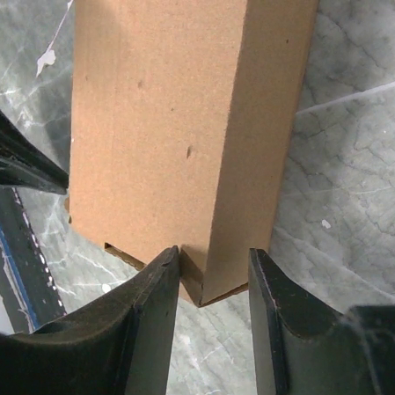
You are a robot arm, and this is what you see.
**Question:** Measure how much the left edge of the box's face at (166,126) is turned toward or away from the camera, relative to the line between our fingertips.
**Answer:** 36° away from the camera.

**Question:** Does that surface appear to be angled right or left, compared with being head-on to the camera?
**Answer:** Left.

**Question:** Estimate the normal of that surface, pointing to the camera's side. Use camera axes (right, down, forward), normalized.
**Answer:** [-0.66, 0.14, -0.74]

